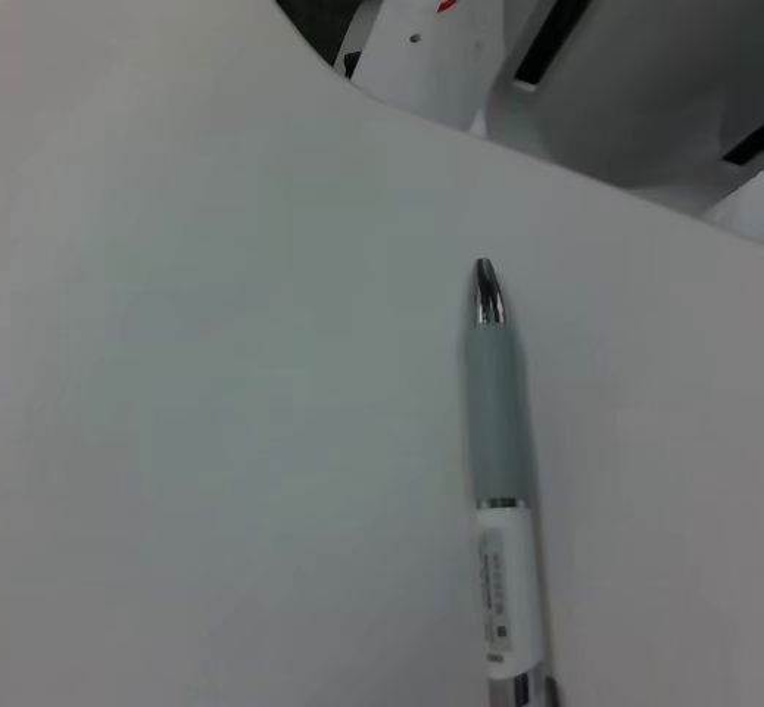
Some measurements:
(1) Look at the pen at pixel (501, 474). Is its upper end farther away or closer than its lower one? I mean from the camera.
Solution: Farther away.
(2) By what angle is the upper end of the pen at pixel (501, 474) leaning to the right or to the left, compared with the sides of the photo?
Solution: To the left by 4 degrees.
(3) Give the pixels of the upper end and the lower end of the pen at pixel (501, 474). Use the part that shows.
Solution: (487, 259) and (517, 706)
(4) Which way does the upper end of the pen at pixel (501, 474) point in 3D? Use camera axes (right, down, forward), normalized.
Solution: (-0.03, -0.96, 0.27)
